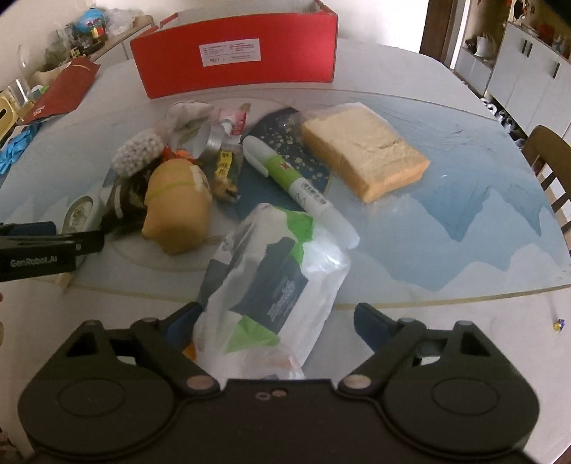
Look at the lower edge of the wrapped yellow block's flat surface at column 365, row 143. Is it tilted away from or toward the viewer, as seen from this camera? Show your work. Normal (right, down, forward): x=-0.06, y=-0.53, z=-0.85
Result: Toward
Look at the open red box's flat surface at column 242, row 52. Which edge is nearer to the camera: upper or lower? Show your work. Normal (right, down, forward): x=0.01, y=0.87, z=-0.49
Result: Upper
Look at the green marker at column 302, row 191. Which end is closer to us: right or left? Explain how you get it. Ends: left column 244, row 140; right column 357, row 245
Axis, right to left (right, down, forward): x=-0.62, y=-0.67, z=0.42
Result: Right
